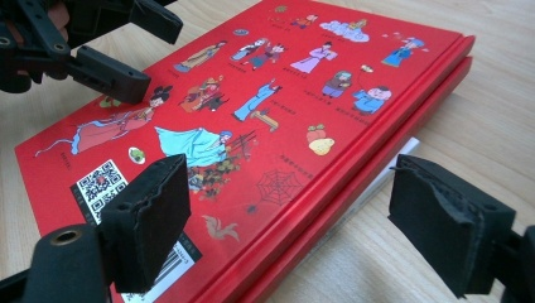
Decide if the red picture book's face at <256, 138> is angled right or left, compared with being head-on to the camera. Left.
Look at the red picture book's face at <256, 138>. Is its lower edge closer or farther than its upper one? Closer.
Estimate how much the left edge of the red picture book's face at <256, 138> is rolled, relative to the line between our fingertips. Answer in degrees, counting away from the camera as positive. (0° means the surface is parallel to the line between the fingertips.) 11
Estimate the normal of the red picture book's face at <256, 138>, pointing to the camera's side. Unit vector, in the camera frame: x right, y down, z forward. (-0.19, -0.61, -0.77)
